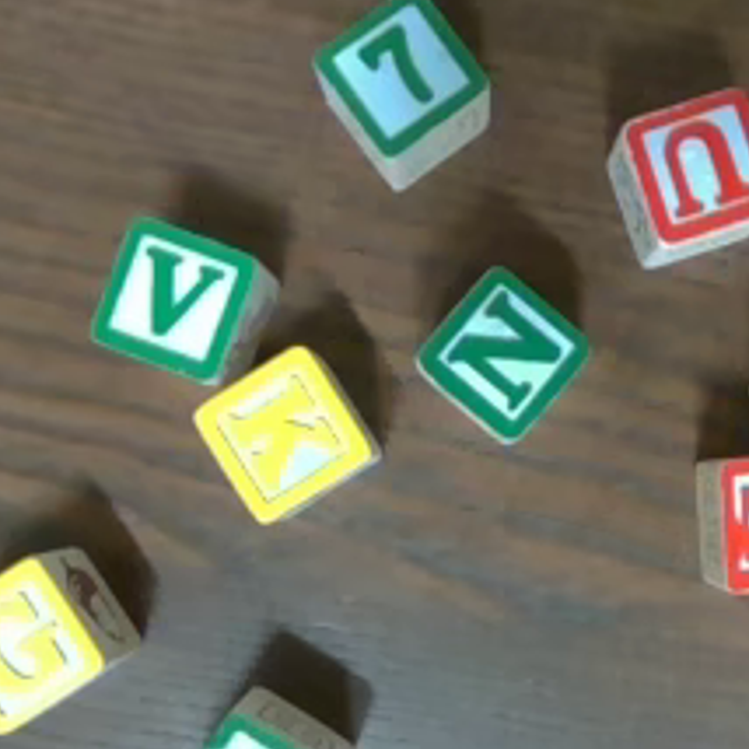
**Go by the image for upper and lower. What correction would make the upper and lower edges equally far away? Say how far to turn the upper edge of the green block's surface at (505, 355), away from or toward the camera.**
turn it toward the camera by 6 deg

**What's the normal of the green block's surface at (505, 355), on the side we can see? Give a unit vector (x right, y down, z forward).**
x=-0.09, y=-0.10, z=-0.99

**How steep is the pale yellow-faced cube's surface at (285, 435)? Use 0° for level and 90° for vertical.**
1 deg

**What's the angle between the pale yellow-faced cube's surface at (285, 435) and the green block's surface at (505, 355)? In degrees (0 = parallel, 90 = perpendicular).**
1 deg

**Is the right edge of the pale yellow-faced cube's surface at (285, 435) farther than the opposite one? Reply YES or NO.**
NO

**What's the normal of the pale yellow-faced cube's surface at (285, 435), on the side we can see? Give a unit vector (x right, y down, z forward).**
x=-0.09, y=-0.07, z=-0.99

